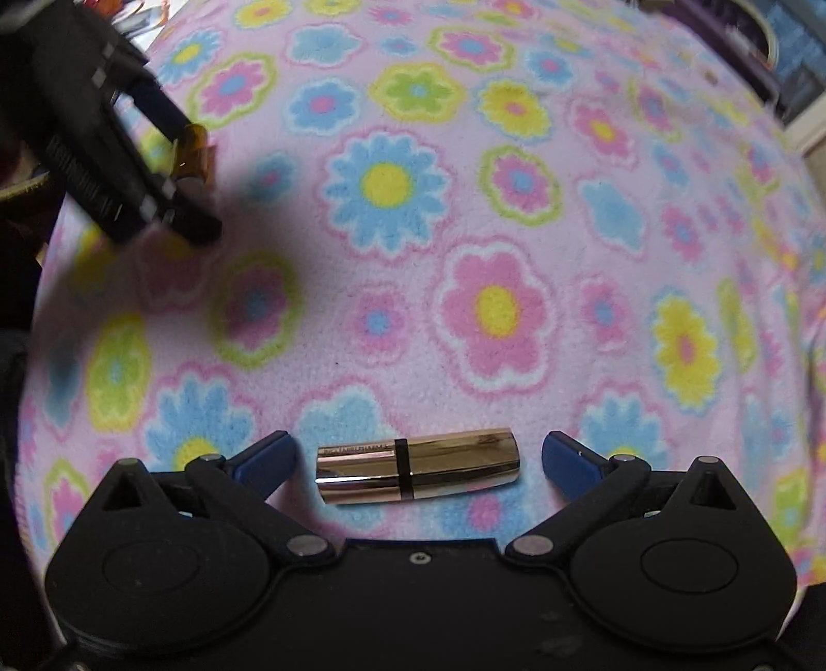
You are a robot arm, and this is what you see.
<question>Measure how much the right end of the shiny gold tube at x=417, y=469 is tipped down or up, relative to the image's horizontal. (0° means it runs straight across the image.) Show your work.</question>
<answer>Ends: right x=518, y=452; left x=315, y=479
Result: Up by 8°</answer>
